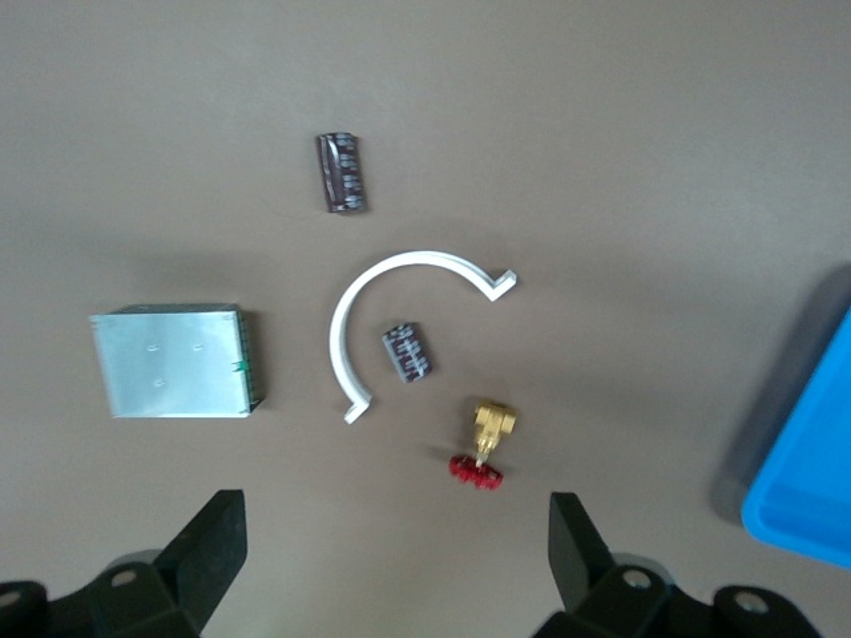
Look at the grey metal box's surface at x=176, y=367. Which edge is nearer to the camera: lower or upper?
the upper edge
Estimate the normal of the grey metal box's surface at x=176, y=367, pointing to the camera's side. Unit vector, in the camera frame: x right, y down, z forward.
x=-0.06, y=0.24, z=-0.97
